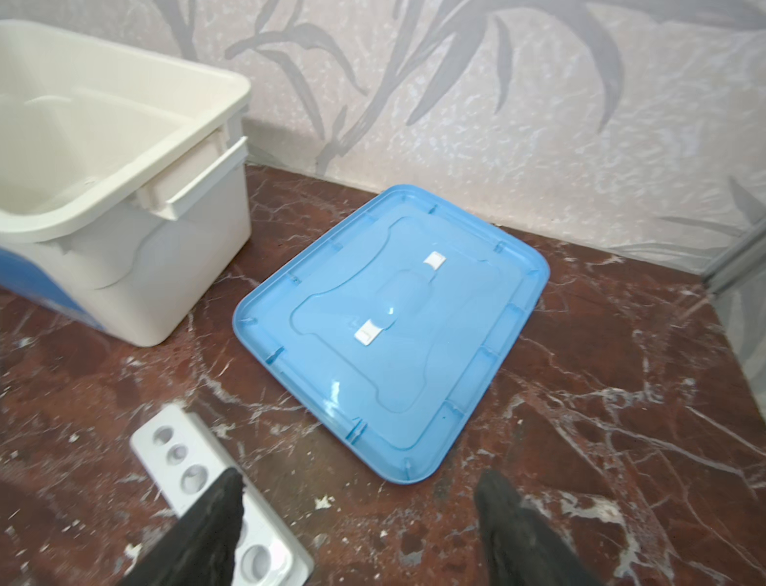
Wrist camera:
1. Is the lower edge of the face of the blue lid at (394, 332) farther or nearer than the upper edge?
nearer
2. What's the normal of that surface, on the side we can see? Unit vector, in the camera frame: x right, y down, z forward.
(0.13, -0.62, -0.77)
